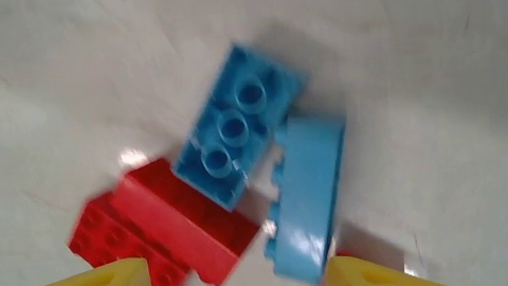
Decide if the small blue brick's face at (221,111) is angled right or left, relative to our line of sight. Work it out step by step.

Normal (right, down, forward): (-0.28, 0.19, -0.94)
Result: Left.

